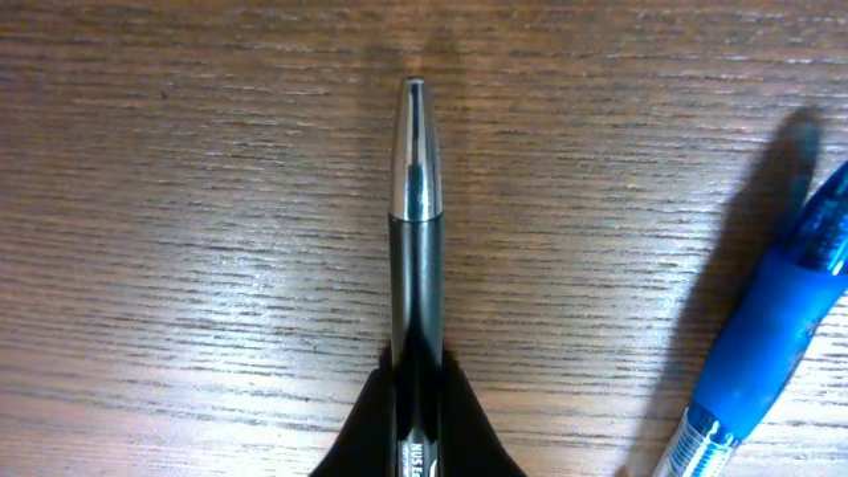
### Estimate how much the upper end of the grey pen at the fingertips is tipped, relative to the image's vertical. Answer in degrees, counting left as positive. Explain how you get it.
Ends: upper (414, 77); lower (418, 476)
Result: 1

